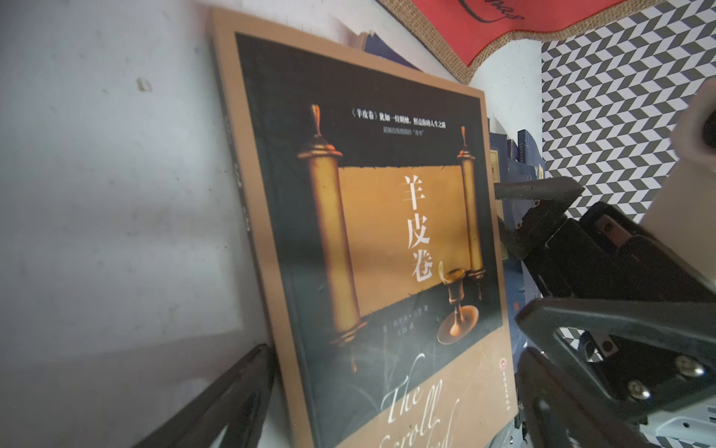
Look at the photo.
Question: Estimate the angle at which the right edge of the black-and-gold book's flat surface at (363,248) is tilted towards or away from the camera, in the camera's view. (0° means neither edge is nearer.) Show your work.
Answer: Normal (right, down, forward): x=0.53, y=-0.06, z=-0.84
Result: 33 degrees away

